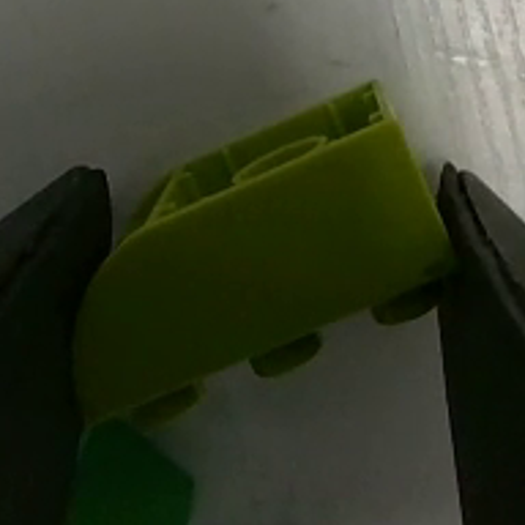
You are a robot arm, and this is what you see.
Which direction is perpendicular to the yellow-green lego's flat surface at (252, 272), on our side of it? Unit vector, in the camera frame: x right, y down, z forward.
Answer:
(-0.11, 0.15, -0.98)
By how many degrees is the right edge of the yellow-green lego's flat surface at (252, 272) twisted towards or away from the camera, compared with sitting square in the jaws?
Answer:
3 deg towards the camera.
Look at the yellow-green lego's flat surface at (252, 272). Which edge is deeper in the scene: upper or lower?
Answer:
The lower edge.
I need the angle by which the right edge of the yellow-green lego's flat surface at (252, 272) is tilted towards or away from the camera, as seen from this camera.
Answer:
7 deg towards the camera.
